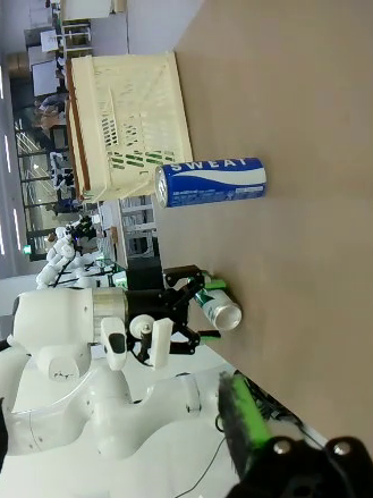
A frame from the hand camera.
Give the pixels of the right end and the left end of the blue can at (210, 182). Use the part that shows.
(265, 177) and (155, 189)
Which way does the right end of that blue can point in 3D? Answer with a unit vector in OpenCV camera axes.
x=0.96, y=-0.15, z=0.24
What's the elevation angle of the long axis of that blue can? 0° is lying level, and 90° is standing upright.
87°
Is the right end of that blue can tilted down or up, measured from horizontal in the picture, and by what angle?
Up by 6°
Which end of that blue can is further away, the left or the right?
The right end
